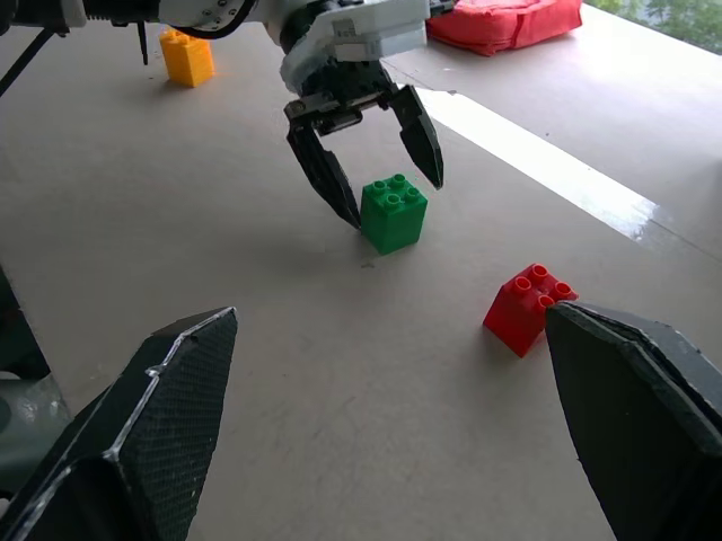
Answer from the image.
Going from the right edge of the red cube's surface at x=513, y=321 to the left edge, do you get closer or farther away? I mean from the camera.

Farther away.

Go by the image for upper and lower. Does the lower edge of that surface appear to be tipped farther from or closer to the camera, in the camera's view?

Farther.

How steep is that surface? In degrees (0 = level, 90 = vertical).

85°.

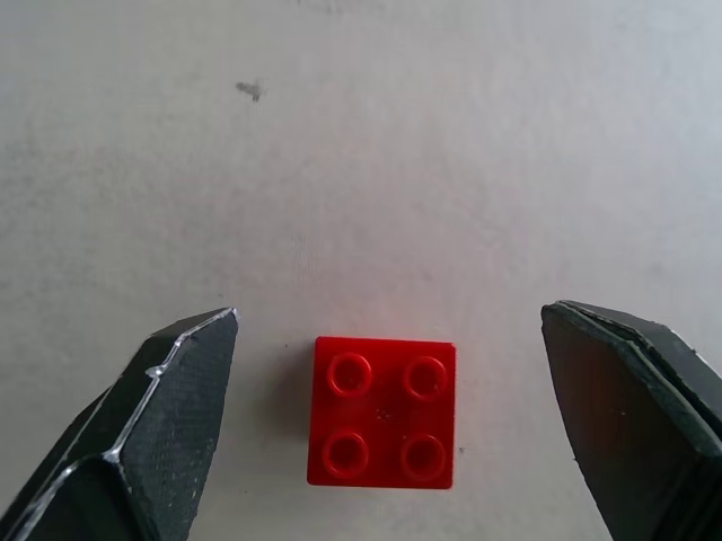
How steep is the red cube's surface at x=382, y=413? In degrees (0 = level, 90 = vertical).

3°.

